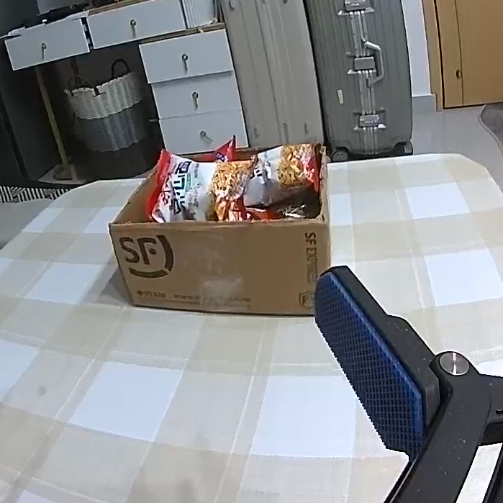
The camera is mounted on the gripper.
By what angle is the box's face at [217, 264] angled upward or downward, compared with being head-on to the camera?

39 degrees downward

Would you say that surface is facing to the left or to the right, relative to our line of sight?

to the left

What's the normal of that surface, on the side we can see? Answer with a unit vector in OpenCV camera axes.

[-0.20, 0.58, -0.79]

